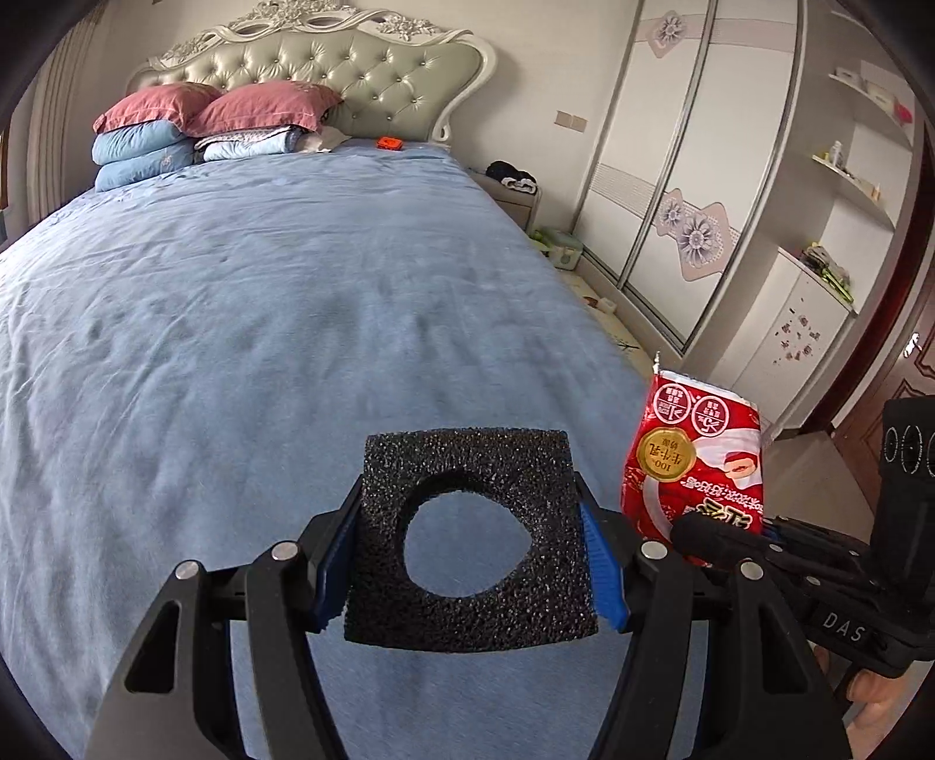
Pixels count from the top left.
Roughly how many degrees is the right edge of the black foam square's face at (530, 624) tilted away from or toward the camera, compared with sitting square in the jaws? 3 degrees away from the camera
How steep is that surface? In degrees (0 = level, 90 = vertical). 11 degrees
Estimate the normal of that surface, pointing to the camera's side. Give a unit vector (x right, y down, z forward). (0.06, -0.67, -0.74)
